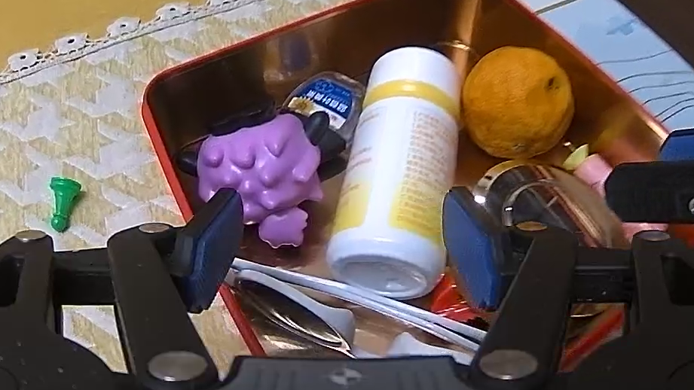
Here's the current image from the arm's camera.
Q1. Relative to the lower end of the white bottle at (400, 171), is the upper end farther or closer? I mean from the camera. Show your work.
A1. Ends: upper (422, 48); lower (377, 294)
Axis, lower to upper (right, down, forward): [0.20, -0.84, 0.51]
Result: farther

